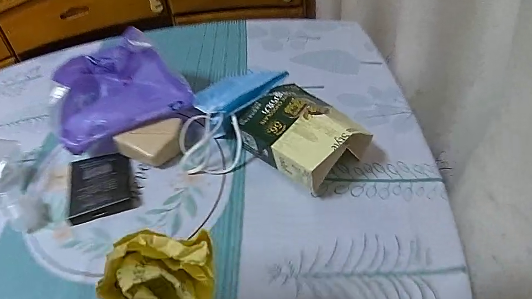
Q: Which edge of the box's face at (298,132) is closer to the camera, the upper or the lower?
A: Lower
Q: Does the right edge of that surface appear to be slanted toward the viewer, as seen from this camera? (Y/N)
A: Y
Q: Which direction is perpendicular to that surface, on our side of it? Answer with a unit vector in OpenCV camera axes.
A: [-0.29, -0.60, -0.75]
